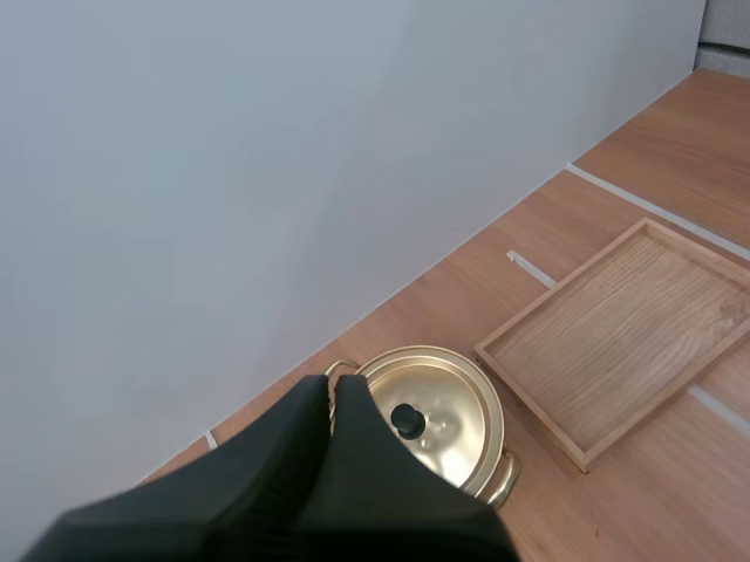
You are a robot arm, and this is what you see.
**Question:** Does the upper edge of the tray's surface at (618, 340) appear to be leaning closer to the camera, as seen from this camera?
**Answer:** No.

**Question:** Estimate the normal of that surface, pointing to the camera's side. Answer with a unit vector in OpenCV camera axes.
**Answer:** (-0.34, -0.58, -0.74)

